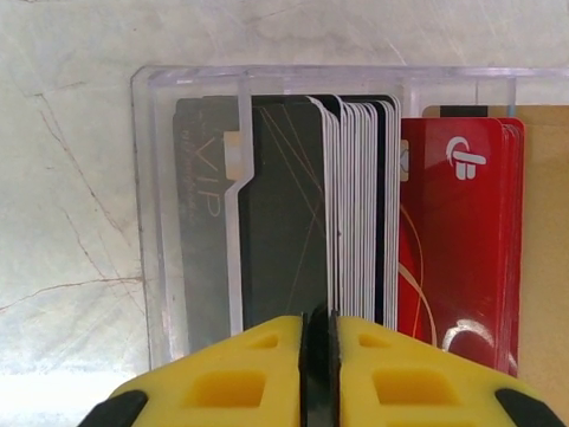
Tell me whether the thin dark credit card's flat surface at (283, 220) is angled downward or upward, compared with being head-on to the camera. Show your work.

Normal (right, down, forward): x=-0.57, y=0.20, z=-0.79
Result: Downward.

